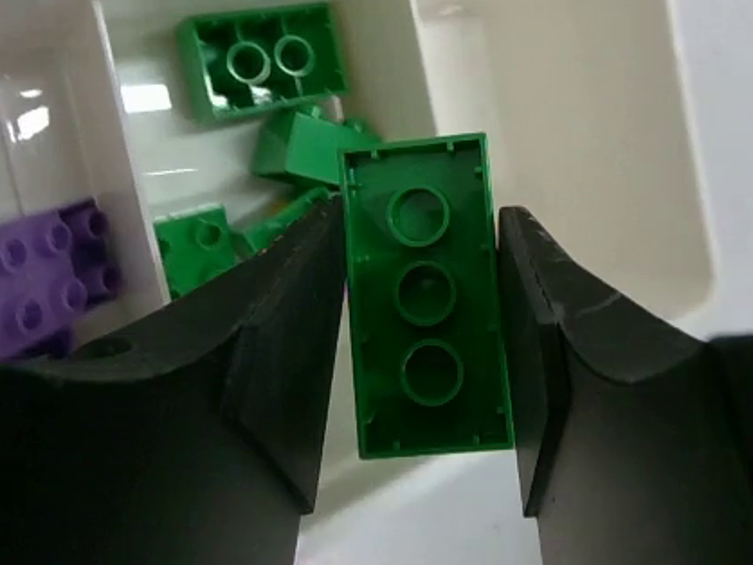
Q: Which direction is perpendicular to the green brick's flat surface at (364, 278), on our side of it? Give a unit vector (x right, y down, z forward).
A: [-0.16, -0.02, -0.99]
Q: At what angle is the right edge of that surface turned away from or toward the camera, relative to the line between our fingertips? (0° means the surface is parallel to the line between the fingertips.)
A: 2° toward
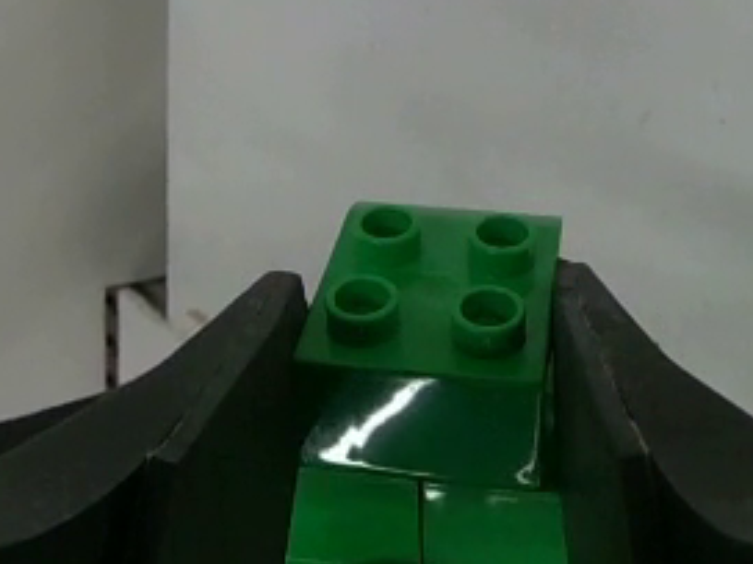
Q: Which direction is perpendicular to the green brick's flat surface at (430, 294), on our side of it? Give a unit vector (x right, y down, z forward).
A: [-0.05, -0.76, -0.65]
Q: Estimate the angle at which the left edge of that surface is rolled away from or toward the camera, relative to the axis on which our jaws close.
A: 1° toward
